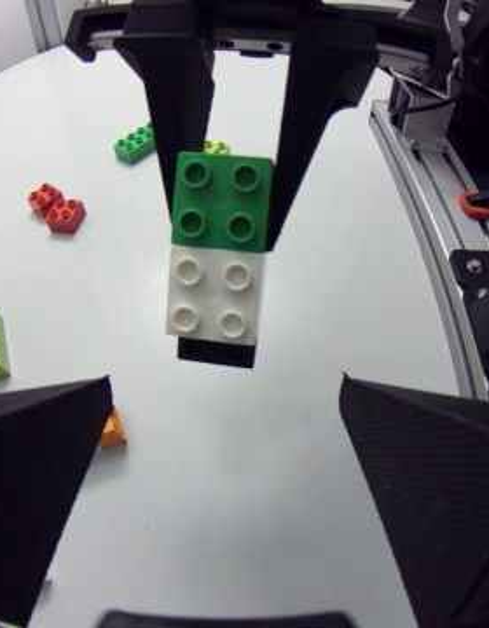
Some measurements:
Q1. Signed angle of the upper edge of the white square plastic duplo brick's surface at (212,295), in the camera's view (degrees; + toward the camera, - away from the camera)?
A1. 9

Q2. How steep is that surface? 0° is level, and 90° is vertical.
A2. 43 degrees.

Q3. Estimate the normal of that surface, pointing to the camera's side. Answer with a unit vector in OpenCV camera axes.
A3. [-0.04, 0.20, -0.98]

